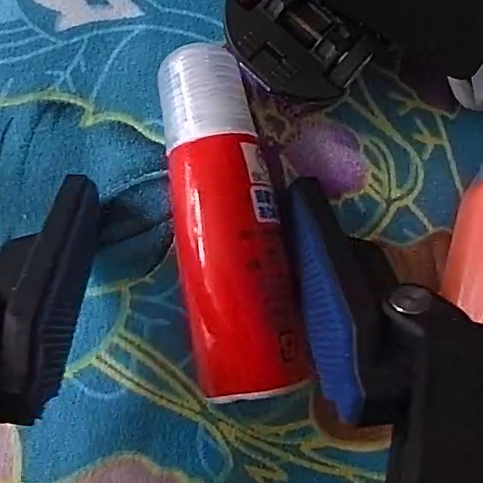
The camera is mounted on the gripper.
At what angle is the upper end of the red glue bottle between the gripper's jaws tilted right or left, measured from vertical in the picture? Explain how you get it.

Ends: upper (189, 45); lower (260, 399)
Result: 11° left

